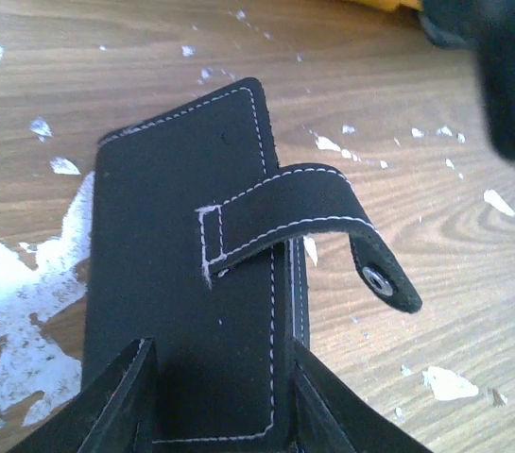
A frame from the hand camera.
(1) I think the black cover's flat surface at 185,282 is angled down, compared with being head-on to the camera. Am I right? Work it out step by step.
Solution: Normal (right, down, forward): x=-0.41, y=-0.33, z=-0.85
Result: No.
